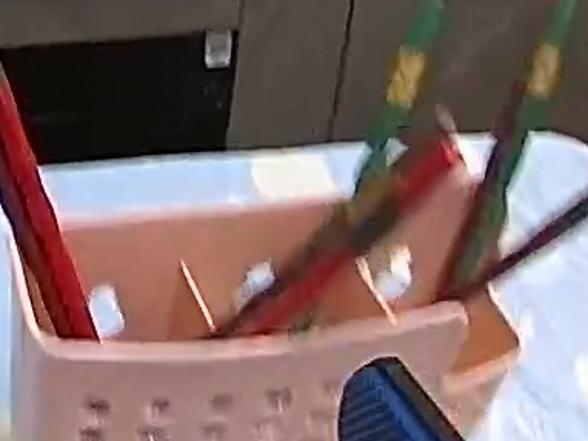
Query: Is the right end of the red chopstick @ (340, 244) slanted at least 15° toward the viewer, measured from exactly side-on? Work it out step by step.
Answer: Ends: right (451, 137); left (225, 347)
Axis, left to right (right, down, forward): (0.59, -0.57, -0.56)
Result: yep
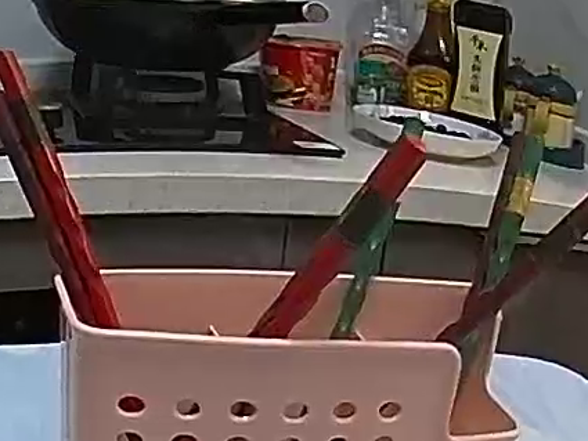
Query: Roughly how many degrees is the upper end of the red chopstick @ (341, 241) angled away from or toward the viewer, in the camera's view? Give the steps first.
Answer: Ends: upper (420, 138); lower (260, 344)
Axis, lower to upper (right, down, forward): (0.56, -0.76, -0.33)
Result: 19° toward the viewer
